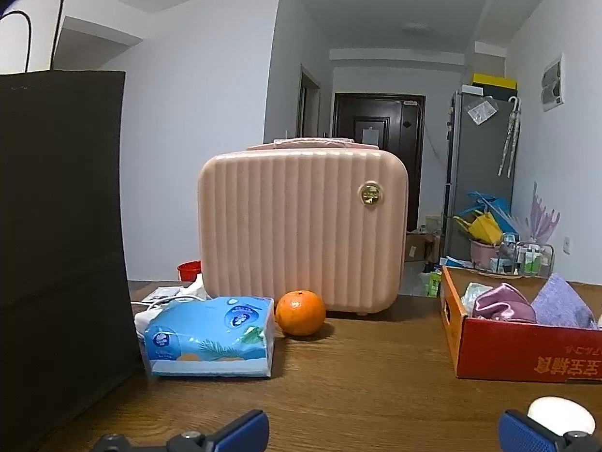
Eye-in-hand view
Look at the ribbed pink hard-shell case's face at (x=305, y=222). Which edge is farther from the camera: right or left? left
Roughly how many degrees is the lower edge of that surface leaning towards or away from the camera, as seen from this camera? 6° away
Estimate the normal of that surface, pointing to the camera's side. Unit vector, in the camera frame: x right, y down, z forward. (-0.24, 0.12, -0.96)
